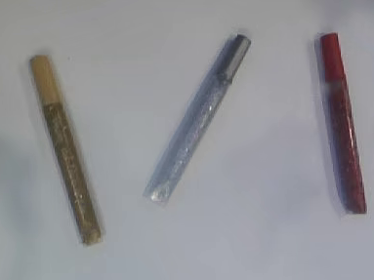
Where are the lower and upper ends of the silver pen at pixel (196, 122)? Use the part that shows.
(154, 201) and (242, 35)
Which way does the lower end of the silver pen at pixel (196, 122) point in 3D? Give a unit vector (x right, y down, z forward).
(-0.46, 0.87, -0.16)
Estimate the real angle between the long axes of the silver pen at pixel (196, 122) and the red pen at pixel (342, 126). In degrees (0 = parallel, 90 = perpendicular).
39°
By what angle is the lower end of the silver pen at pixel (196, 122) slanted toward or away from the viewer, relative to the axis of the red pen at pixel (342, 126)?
Toward the viewer by 7°
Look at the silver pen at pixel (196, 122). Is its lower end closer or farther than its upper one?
Closer
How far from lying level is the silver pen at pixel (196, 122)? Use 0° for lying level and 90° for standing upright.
0°
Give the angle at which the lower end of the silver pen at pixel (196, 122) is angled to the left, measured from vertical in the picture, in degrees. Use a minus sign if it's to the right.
28
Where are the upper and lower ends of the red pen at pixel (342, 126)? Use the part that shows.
(328, 34) and (355, 214)
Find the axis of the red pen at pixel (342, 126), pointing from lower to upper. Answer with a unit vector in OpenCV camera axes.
(-0.18, -0.98, 0.05)
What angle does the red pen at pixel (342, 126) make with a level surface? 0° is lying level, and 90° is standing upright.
0°
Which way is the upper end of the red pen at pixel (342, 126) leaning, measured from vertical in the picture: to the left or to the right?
To the left
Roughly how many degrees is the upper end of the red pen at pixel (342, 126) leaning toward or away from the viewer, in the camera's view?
Away from the viewer by 1°
